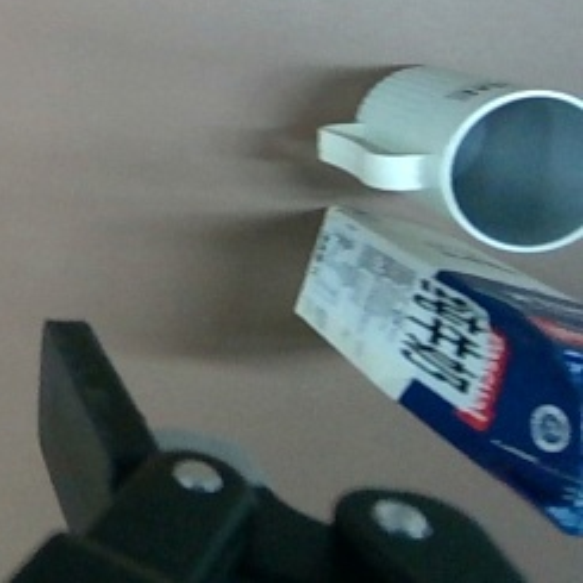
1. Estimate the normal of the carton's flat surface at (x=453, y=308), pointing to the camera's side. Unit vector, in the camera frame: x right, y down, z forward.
x=-0.86, y=-0.16, z=-0.49
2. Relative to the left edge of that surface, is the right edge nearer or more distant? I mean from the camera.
nearer
